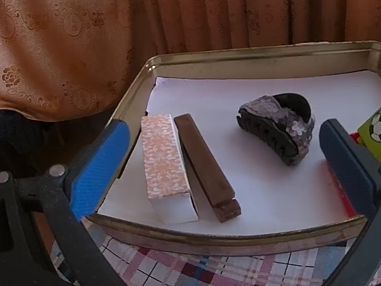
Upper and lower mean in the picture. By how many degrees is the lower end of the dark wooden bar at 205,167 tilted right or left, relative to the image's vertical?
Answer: 27 deg right
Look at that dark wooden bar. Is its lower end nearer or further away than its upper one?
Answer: nearer
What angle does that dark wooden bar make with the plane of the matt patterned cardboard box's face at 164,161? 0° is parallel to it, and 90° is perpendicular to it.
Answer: 1 deg
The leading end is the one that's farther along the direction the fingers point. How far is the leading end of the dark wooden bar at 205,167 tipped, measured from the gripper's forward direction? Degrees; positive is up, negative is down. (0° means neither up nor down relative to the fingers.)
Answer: 10
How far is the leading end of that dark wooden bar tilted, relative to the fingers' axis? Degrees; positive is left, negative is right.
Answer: 24
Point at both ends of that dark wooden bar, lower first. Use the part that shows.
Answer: 232,218 and 180,115
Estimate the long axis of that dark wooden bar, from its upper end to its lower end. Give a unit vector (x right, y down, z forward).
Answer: (0.30, 0.68, -0.67)
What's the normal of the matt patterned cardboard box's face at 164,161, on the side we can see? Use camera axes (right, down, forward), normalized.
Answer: (-0.12, -0.69, -0.72)
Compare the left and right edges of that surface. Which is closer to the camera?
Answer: the right edge
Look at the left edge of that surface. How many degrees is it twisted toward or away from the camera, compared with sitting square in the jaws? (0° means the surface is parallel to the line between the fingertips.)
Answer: 2 deg away from the camera
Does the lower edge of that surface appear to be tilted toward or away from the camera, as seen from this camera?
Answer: toward the camera
